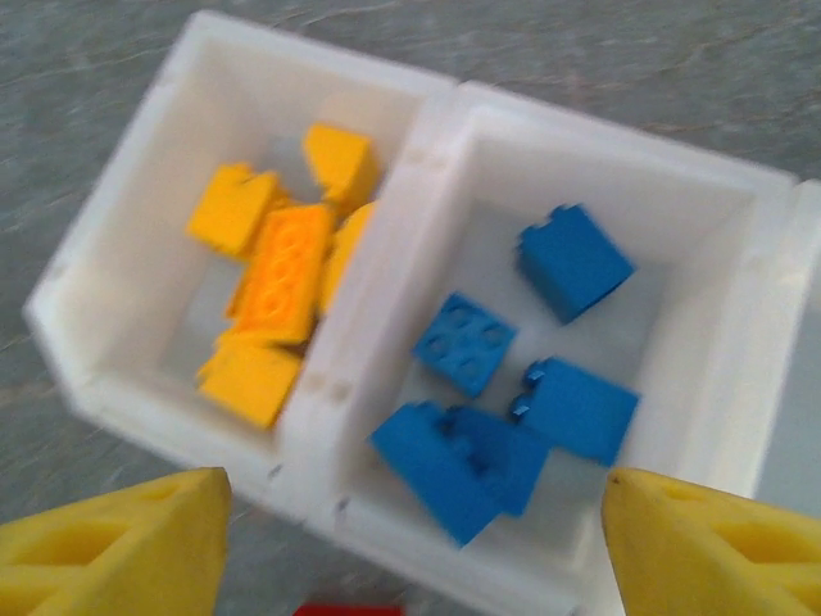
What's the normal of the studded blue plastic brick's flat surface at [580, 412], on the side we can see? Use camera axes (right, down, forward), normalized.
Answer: (-0.09, -0.23, -0.97)
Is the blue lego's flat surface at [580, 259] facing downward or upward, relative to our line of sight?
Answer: up
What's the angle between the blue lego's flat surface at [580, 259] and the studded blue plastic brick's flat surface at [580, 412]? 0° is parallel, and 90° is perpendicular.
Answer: 2 degrees
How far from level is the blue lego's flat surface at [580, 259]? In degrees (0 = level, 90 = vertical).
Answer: 1 degree
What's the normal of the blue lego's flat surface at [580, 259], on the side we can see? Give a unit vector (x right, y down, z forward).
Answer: (-0.13, -0.21, -0.97)
